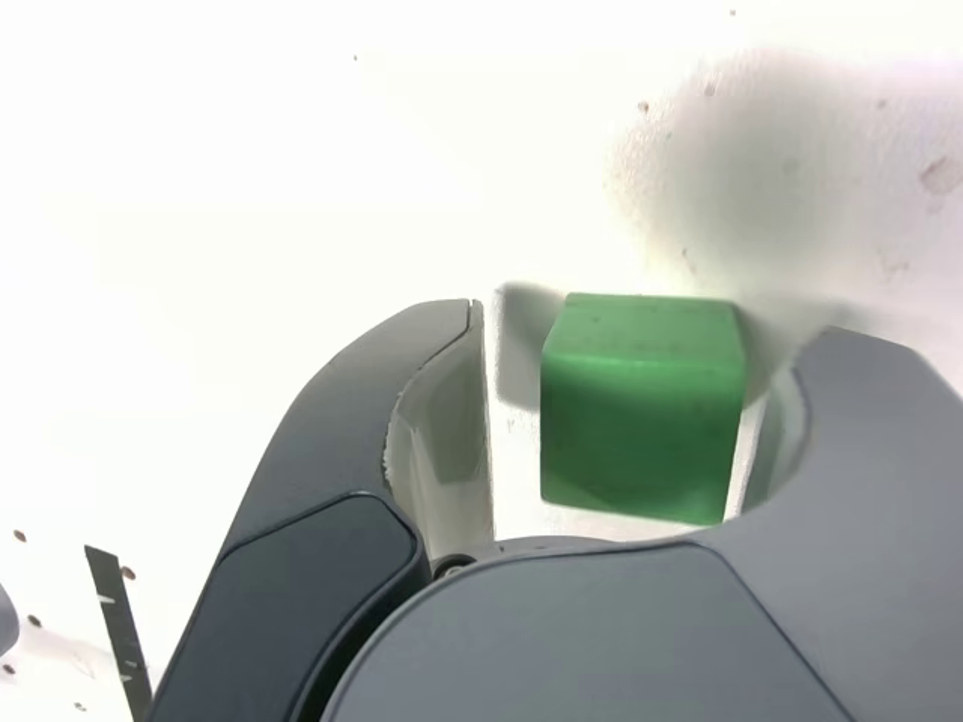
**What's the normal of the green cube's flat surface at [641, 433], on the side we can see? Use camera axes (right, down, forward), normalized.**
[-0.25, 0.39, -0.89]

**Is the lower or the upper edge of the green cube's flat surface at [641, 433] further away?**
the lower edge

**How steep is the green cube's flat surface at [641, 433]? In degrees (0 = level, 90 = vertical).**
2 deg

